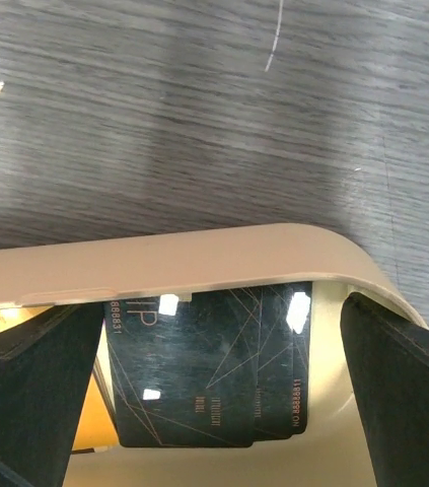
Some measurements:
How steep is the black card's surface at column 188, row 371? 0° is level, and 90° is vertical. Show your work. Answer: Normal (right, down, forward): (0.00, 0.38, -0.92)
Up: (-0.01, 0.40, -0.92)
Result: 1°.
